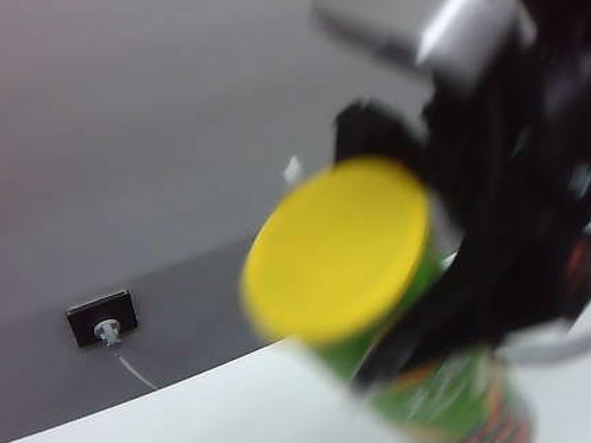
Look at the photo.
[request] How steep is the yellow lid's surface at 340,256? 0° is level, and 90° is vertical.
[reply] 29°.
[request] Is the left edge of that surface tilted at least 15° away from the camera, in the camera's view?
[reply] Yes.
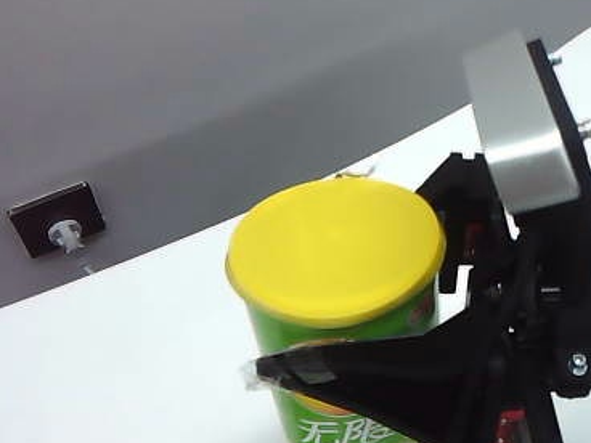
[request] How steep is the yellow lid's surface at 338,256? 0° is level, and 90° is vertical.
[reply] 5°.
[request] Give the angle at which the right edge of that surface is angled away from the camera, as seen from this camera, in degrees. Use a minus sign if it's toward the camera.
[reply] -2
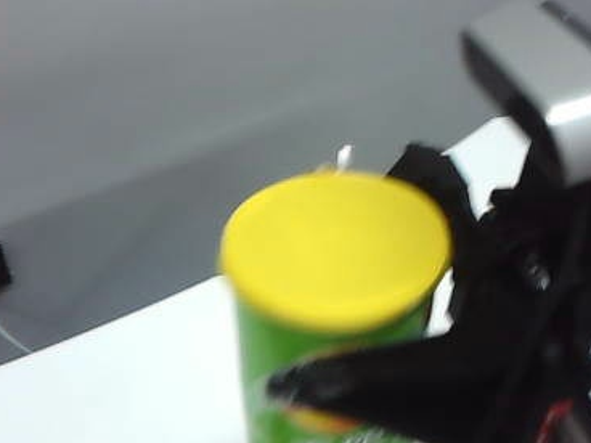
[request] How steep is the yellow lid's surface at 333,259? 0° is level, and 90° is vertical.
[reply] 13°.
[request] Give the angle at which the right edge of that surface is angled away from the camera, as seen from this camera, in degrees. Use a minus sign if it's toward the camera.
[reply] -6
